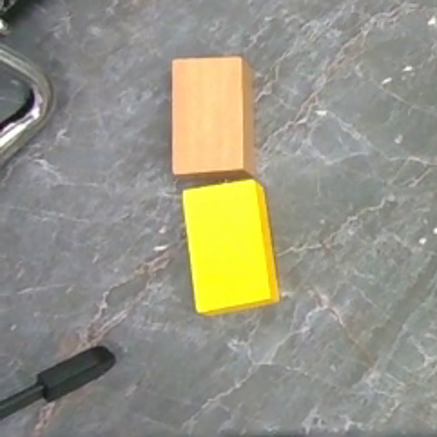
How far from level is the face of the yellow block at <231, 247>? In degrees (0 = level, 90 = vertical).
2 degrees.
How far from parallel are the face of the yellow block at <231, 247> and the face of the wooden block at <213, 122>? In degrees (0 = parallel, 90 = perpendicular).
1 degree.
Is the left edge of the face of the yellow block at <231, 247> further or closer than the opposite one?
Further.
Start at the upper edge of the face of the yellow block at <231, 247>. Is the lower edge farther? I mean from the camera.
No.
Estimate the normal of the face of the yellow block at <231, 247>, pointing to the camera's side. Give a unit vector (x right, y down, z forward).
[-0.29, -0.23, -0.93]
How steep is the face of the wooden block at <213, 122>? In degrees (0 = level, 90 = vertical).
1 degree.
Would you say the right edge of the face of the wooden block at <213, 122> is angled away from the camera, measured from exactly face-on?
No.
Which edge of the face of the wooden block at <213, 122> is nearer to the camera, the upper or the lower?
The lower edge.
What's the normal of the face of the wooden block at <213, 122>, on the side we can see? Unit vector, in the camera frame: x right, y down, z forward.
[-0.30, -0.23, -0.93]
